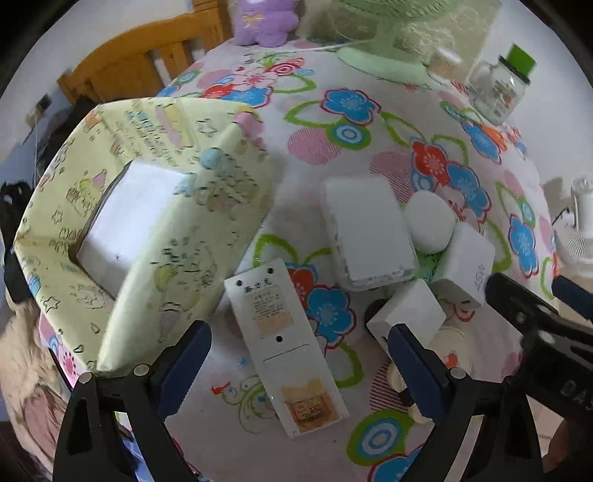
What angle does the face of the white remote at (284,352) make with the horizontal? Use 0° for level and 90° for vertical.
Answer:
0°.
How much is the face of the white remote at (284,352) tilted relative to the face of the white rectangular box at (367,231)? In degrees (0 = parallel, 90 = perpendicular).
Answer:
1°.
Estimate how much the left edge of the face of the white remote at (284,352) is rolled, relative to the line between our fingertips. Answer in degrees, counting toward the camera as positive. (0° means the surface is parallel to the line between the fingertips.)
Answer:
-1
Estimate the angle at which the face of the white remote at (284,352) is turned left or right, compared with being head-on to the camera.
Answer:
3° left.
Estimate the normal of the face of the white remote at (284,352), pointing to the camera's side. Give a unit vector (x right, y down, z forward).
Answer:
[0.00, -0.37, -0.93]
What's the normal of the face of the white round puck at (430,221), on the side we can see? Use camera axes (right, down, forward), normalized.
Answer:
[-0.04, -0.31, -0.95]
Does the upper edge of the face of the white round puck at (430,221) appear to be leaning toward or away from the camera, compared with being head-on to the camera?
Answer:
Away.
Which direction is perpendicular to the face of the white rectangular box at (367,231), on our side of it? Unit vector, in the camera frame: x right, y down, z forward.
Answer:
[-0.01, -0.36, -0.93]
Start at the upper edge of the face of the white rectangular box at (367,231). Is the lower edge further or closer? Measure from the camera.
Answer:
Closer.
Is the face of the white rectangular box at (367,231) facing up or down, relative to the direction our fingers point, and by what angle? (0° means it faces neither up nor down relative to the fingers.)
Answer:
32° up.
